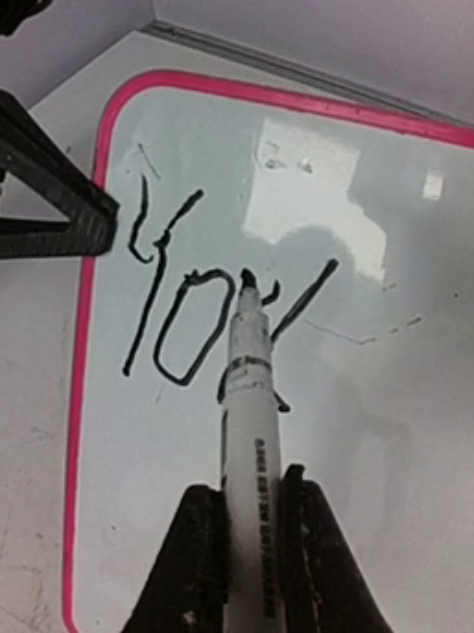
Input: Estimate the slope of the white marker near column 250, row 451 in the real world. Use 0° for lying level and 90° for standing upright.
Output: 17 degrees.
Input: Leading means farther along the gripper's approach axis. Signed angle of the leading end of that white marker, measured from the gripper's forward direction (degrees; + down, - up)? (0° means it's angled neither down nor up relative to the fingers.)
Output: -2
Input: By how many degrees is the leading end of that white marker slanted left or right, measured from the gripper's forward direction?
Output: 0 degrees.
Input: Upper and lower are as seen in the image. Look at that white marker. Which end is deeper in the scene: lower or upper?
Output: Upper.
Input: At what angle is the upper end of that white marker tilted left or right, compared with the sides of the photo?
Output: 0 degrees.
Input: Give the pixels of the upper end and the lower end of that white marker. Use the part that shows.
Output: column 249, row 270 and column 251, row 632
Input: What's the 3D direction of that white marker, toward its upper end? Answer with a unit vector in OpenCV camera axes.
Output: [0.01, -0.64, 0.77]
